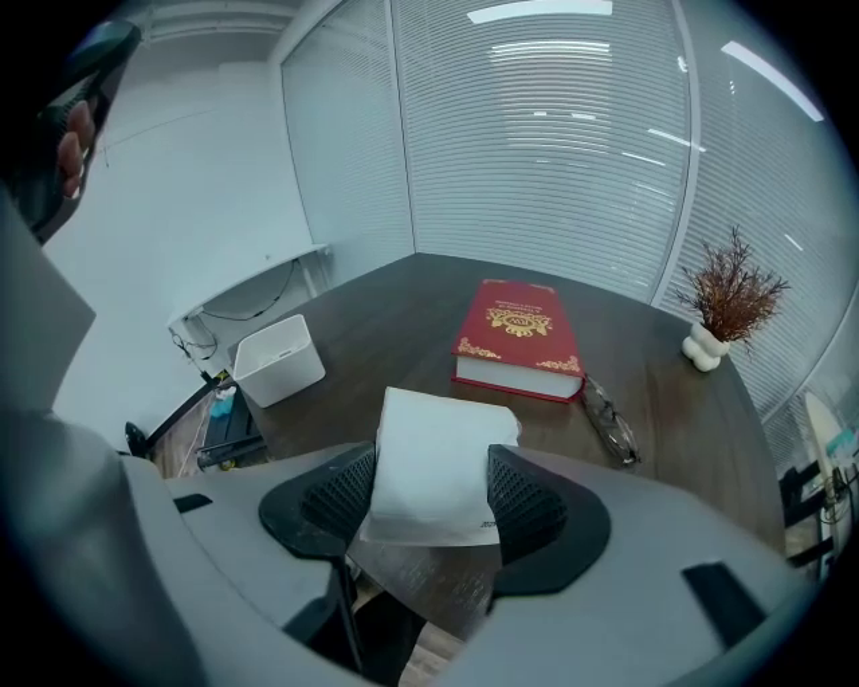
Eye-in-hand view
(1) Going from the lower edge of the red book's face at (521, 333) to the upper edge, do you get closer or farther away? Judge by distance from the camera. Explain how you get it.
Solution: Normal (right, down, forward): (-0.06, -0.78, -0.62)
Result: Farther away.
